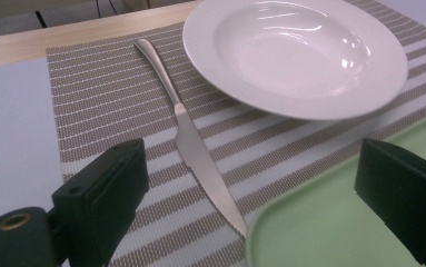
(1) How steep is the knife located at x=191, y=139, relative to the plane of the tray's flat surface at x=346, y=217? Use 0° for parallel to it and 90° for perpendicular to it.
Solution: 0 deg
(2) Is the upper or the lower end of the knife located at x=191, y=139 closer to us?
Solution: lower
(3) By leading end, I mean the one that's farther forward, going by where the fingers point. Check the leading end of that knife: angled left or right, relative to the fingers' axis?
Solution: left
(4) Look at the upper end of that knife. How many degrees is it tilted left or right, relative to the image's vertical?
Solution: left by 25 deg
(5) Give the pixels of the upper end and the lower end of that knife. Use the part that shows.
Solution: x=145, y=37 and x=237, y=239
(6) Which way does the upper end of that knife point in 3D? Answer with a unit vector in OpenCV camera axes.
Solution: [-0.40, -0.77, 0.51]
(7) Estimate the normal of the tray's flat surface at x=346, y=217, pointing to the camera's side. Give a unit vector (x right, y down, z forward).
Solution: [0.03, -0.56, -0.83]
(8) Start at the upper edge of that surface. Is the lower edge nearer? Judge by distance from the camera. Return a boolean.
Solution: true
